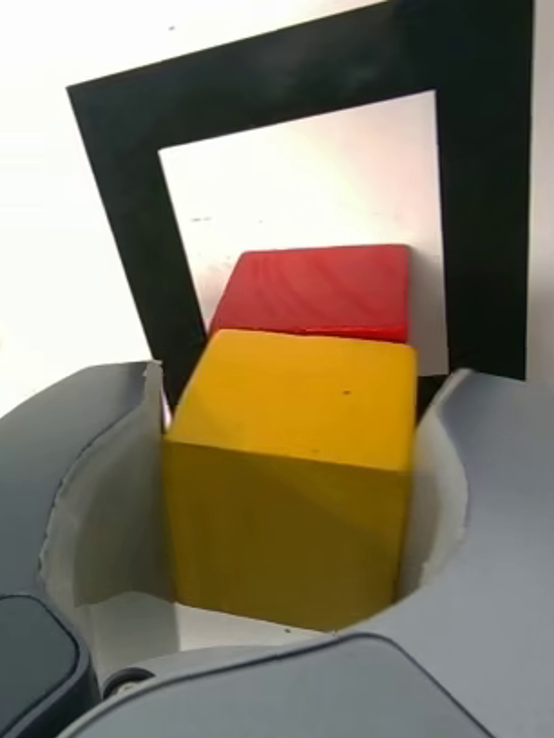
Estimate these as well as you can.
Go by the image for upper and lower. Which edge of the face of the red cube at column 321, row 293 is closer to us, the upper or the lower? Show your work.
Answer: Normal (right, down, forward): [-0.06, -0.83, -0.55]
Result: the lower edge
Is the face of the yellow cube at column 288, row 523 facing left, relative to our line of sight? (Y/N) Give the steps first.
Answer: Normal (right, down, forward): [-0.18, 0.37, -0.91]
Result: Y
